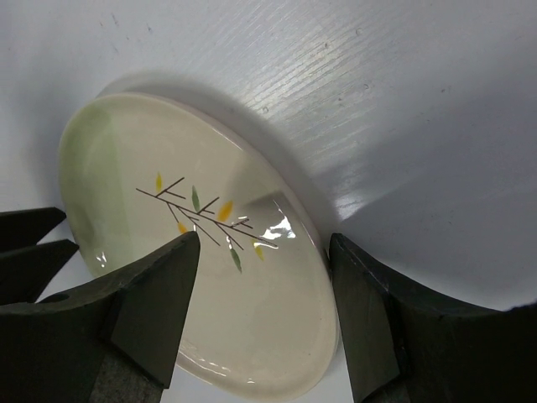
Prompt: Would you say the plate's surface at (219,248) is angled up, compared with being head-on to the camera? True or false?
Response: false

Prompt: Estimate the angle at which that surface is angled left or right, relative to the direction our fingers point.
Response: left by 28 deg

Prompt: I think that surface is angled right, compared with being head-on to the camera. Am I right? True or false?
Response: false

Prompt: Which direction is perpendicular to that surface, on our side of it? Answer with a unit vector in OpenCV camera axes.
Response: (-0.47, 0.43, -0.77)

